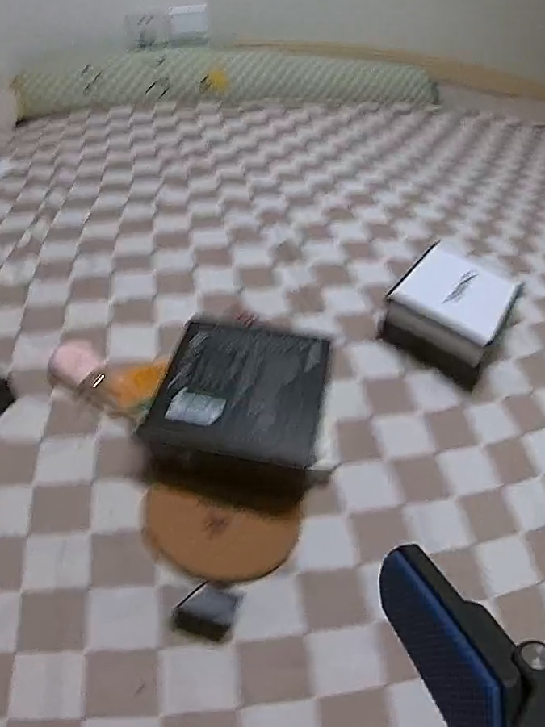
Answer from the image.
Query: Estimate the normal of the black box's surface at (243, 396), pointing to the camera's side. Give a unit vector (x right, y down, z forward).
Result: (0.00, -0.68, -0.74)
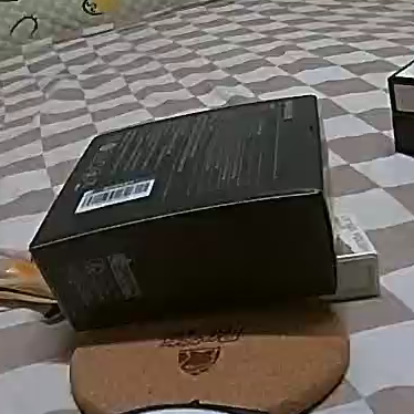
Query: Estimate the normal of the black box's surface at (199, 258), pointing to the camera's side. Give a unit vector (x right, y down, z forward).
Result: (-0.09, 0.48, -0.87)
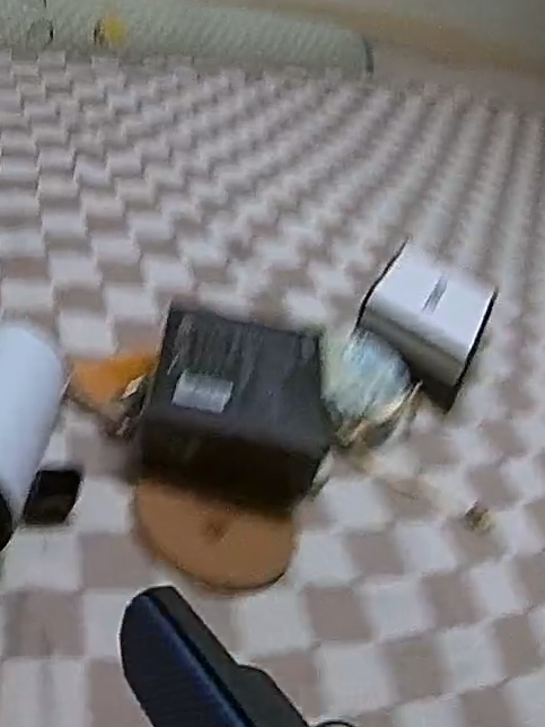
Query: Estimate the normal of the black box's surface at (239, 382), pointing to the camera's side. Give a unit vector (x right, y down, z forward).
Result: (0.20, -0.75, -0.64)
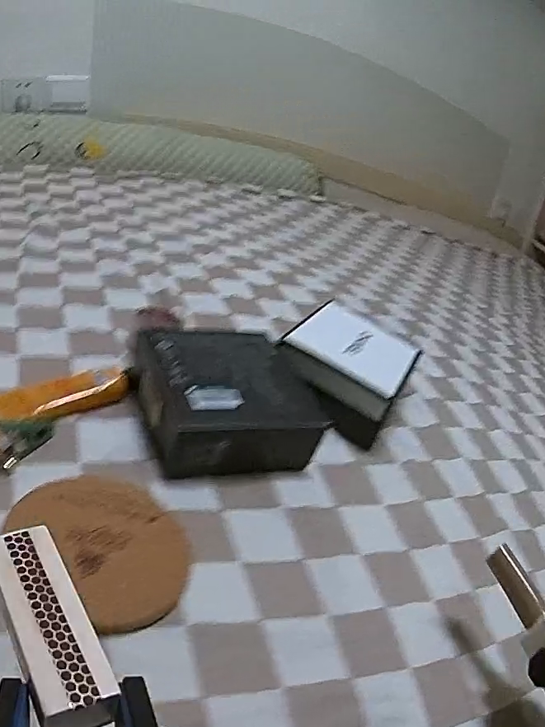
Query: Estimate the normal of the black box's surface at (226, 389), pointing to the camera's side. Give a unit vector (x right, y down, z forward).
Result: (0.31, -0.79, -0.53)
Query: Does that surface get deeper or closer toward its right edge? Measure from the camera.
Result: deeper
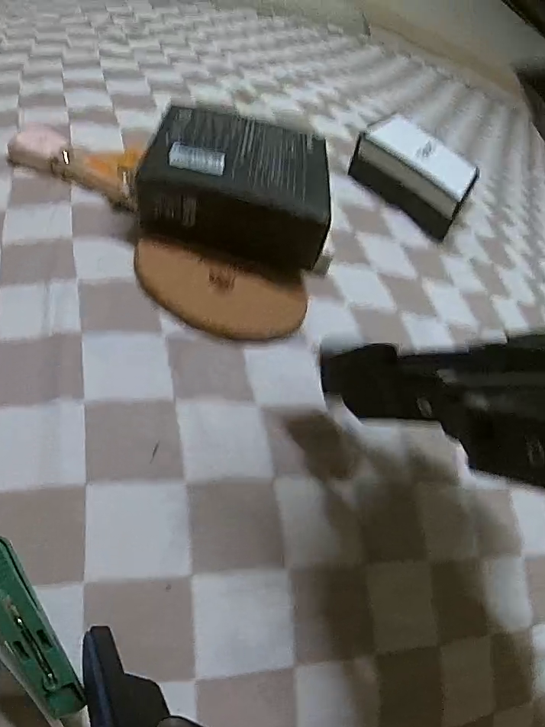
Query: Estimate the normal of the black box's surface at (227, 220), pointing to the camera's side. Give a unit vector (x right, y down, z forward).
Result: (-0.18, 0.81, -0.56)
